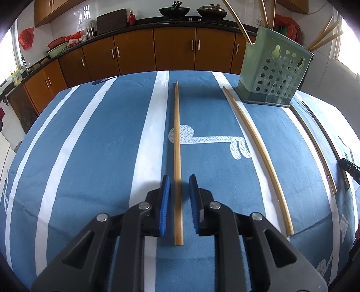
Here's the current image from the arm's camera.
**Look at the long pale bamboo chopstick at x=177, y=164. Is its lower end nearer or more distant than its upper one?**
nearer

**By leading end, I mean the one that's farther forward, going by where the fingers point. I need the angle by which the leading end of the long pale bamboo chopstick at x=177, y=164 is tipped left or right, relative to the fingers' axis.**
left by 1 degree

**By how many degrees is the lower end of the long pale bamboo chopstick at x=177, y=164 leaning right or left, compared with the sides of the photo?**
right by 1 degree

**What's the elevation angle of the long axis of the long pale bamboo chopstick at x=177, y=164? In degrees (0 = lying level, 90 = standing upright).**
0 degrees

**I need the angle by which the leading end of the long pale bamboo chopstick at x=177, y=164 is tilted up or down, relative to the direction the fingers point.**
up by 36 degrees

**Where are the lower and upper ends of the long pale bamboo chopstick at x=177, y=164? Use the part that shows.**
x=178, y=245 and x=176, y=81

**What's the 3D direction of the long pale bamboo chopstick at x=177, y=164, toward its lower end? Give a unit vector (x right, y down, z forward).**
(0.02, 0.78, -0.63)

